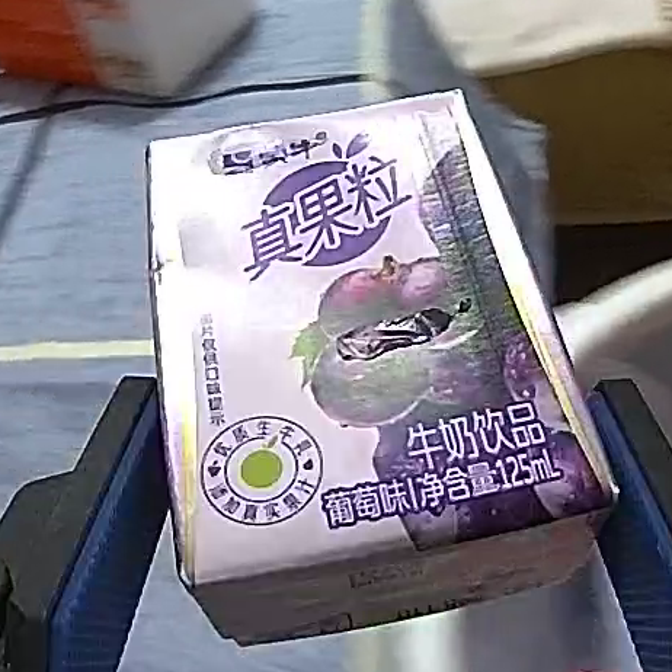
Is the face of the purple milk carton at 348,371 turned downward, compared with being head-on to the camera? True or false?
false
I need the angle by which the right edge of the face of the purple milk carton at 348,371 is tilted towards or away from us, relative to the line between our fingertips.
towards by 4°
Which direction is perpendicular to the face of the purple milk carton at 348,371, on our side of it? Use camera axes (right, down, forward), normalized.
x=-0.09, y=-0.54, z=-0.84
